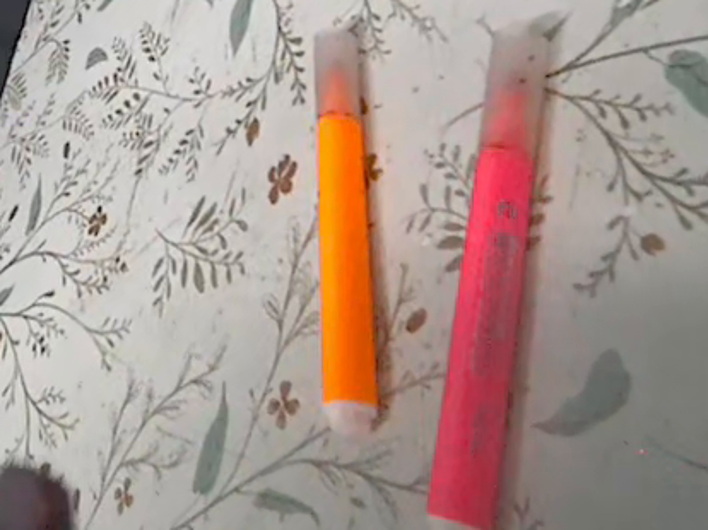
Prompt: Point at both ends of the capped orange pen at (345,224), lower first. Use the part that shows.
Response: (354,430) and (336,29)

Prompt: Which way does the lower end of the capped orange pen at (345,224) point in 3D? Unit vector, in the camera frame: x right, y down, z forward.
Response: (0.02, 0.88, -0.47)

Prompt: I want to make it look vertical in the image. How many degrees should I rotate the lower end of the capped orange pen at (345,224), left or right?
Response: turn it 3 degrees left

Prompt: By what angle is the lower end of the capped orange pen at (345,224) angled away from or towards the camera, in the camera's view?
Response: 31 degrees towards

